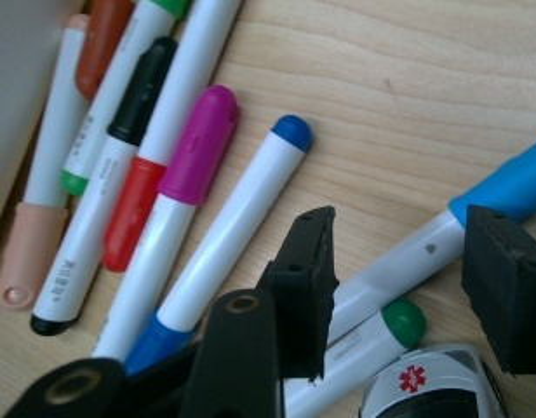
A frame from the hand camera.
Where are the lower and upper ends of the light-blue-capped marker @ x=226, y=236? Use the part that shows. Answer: x=139, y=377 and x=300, y=118
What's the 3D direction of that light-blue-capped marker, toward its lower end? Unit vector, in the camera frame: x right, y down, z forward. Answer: (-0.51, 0.83, 0.23)
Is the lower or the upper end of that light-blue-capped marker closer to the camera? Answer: upper
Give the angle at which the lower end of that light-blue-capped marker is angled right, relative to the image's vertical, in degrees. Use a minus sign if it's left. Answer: -32
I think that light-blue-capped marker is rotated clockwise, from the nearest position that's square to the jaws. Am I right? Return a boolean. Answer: true
